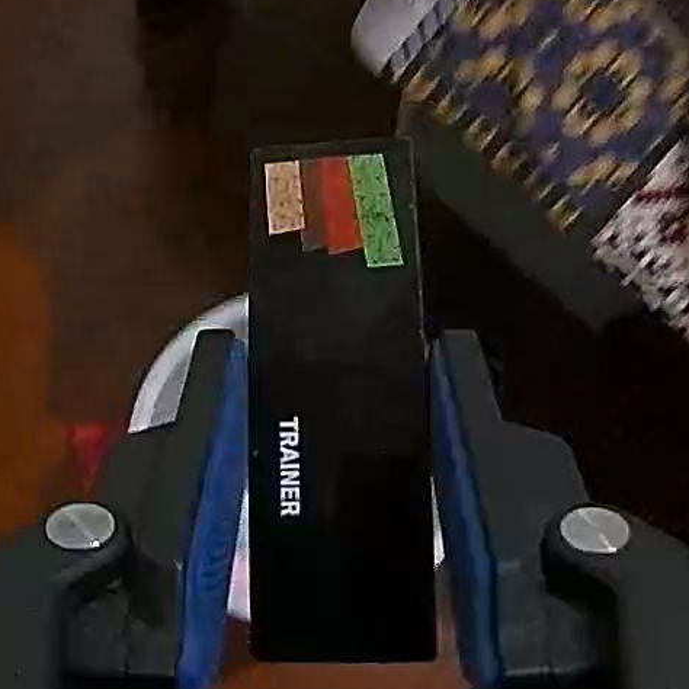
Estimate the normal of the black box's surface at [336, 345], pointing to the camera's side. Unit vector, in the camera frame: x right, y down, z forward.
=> [-0.11, -0.23, -0.97]
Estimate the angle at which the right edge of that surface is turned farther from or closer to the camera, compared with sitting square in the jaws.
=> 7° closer
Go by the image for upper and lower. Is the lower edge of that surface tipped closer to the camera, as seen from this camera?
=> yes
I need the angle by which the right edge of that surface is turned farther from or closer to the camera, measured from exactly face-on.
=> 7° closer
